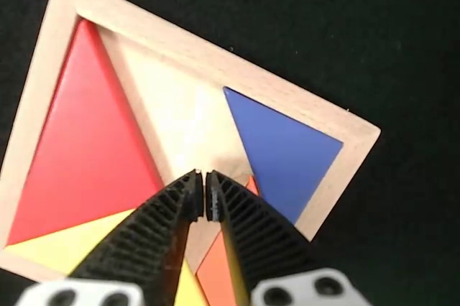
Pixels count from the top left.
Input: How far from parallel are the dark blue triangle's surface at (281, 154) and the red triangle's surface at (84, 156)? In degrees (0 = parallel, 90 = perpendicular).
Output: 2 degrees
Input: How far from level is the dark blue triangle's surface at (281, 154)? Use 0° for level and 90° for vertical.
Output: 2 degrees
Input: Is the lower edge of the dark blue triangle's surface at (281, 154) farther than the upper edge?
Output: Yes
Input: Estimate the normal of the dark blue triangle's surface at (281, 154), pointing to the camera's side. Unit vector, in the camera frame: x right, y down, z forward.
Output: (-0.01, 0.31, -0.95)
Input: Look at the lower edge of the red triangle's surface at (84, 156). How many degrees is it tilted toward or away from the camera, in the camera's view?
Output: Away from the camera by 19 degrees
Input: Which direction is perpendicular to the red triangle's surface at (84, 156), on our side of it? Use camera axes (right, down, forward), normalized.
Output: (0.02, 0.30, -0.95)
